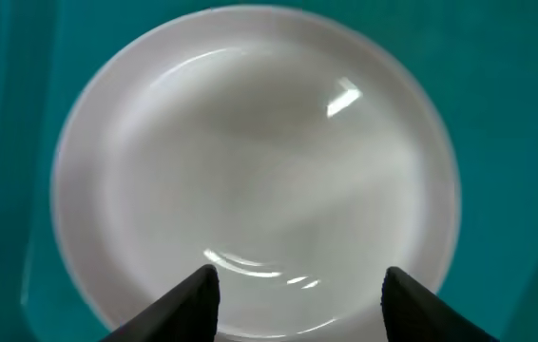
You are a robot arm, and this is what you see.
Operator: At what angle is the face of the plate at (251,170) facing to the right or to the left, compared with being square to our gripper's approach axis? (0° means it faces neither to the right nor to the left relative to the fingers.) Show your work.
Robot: Normal (right, down, forward): [-0.07, 0.20, -0.98]
Fingers: [0.10, -0.42, 0.90]
Result: 2 degrees right
